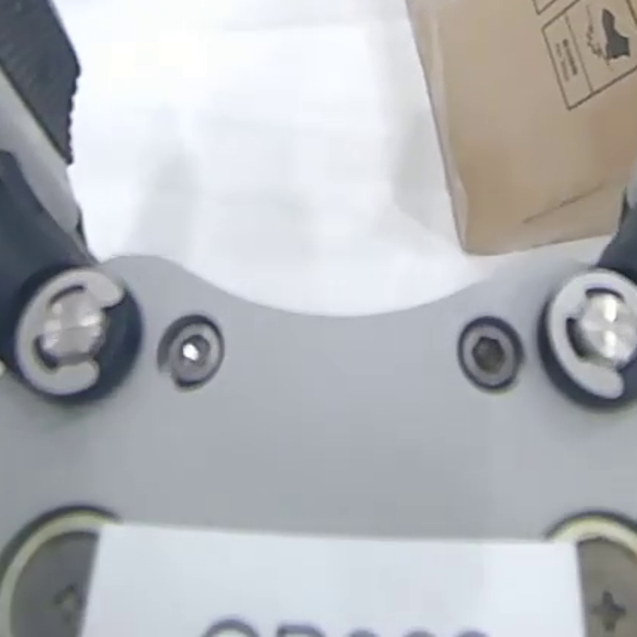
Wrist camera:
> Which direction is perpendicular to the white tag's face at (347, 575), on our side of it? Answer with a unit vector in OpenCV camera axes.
x=0.00, y=-0.35, z=-0.94
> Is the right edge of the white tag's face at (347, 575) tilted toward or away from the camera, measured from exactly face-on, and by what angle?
Away by 2 degrees.
